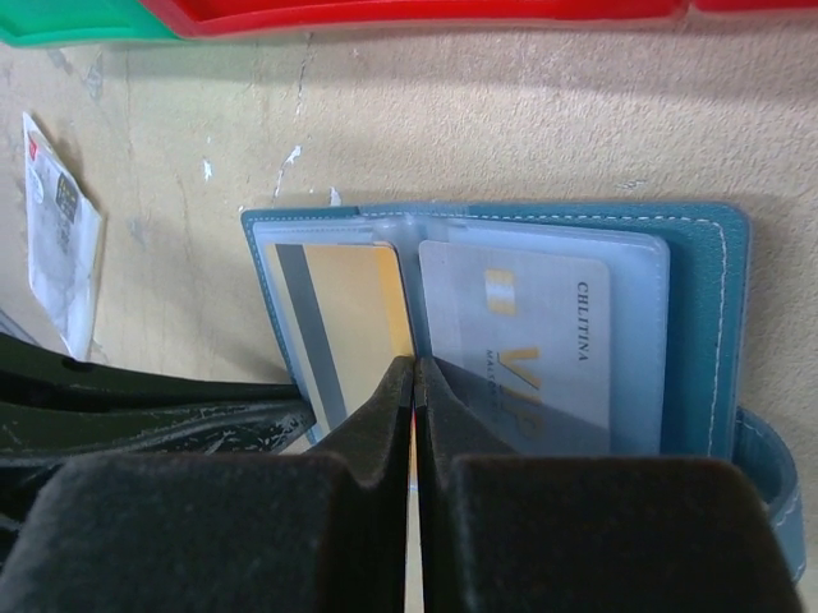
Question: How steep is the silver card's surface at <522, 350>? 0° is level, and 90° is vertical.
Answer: 5 degrees

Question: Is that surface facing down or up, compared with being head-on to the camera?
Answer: down

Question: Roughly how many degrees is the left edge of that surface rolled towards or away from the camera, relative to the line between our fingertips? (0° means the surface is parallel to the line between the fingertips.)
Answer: 39 degrees away from the camera

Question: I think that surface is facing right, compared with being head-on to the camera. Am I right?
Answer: no

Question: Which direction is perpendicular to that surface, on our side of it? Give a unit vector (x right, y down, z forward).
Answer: (-0.64, 0.39, -0.66)

